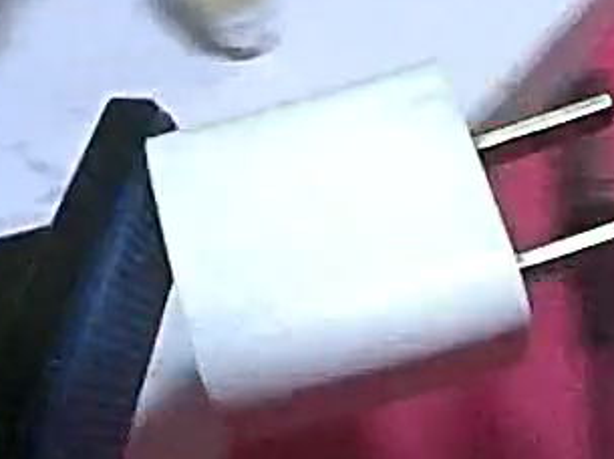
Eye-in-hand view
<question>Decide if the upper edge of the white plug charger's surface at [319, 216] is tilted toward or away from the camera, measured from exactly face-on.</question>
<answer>away from the camera</answer>
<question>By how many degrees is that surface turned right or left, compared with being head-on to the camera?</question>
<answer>11° left</answer>
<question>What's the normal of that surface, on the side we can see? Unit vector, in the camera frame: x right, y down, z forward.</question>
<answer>x=-0.18, y=-0.36, z=-0.91</answer>
